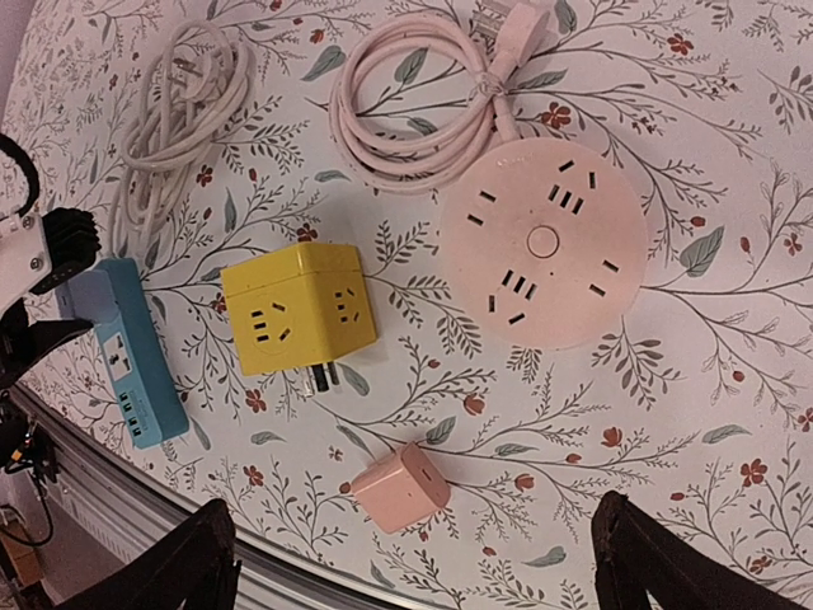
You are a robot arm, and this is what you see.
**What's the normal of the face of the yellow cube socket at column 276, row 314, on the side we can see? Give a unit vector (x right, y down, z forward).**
x=-0.32, y=0.09, z=-0.94

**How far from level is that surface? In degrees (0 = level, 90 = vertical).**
0 degrees

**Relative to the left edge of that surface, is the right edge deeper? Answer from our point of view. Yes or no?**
no

